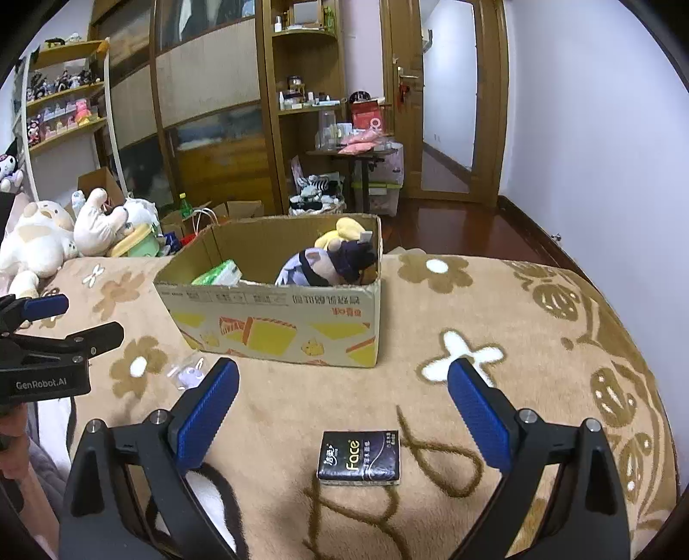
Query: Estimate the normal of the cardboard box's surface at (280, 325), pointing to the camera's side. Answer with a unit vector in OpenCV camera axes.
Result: x=-0.10, y=0.61, z=-0.78
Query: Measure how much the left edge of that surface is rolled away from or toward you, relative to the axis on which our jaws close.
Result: away by 6°
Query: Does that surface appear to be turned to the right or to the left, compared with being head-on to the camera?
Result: left
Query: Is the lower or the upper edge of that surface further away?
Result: lower
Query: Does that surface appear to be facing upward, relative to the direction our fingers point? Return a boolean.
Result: false
